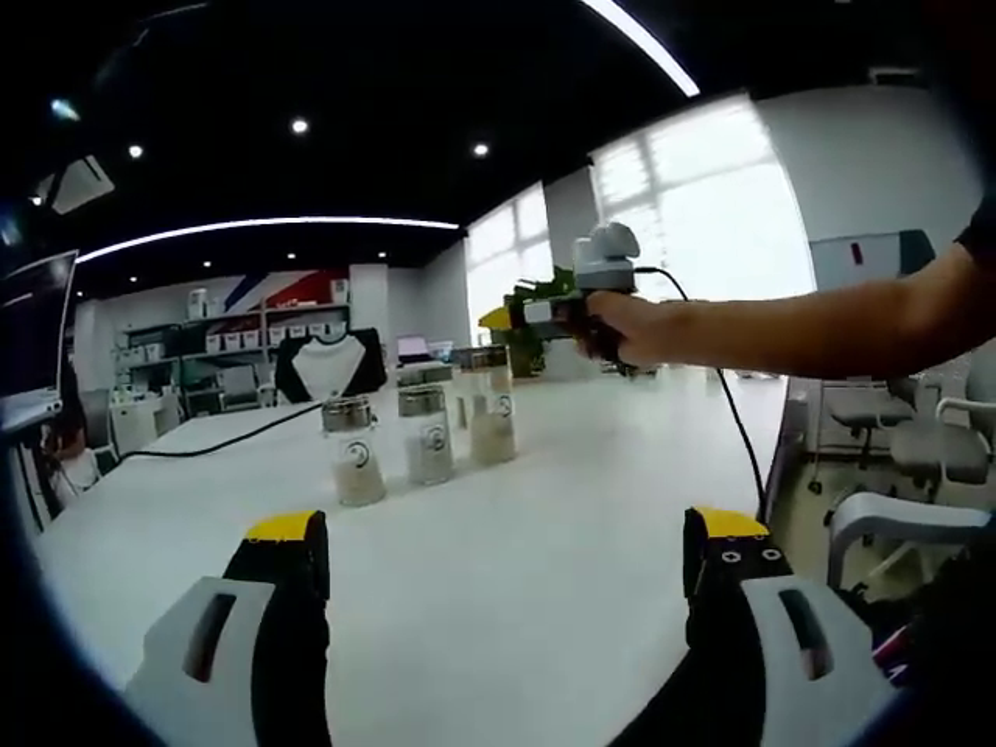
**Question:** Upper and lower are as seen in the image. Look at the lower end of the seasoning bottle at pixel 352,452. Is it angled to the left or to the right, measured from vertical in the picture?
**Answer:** Right

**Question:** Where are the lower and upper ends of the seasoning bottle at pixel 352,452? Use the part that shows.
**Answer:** 364,505 and 343,398

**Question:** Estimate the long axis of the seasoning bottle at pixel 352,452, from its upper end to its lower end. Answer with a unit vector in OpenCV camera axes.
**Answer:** x=0.13, y=0.99, z=0.02

